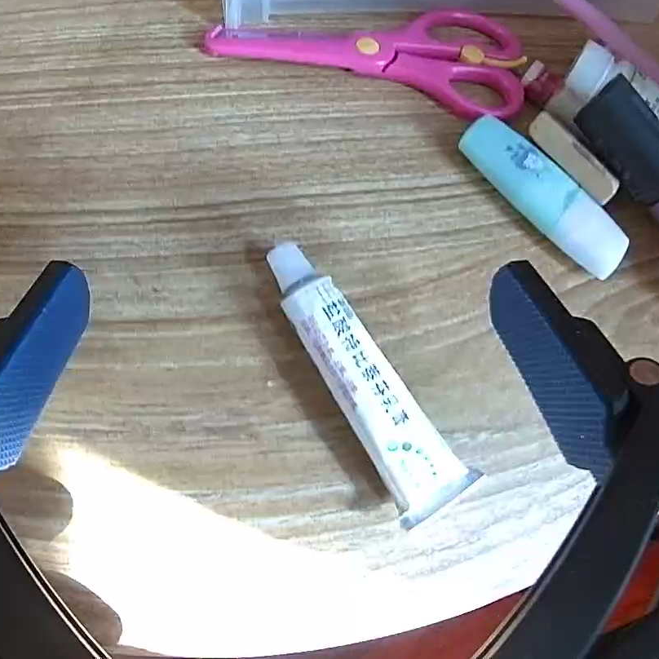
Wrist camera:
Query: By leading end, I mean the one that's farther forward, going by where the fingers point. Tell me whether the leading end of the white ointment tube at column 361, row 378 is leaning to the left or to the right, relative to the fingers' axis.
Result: Left
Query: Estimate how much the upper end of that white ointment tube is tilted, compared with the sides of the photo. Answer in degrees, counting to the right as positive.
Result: -33
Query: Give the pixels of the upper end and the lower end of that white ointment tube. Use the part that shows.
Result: column 277, row 245 and column 448, row 505
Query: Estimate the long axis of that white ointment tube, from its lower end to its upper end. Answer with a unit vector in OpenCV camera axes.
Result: x=-0.52, y=-0.85, z=0.09
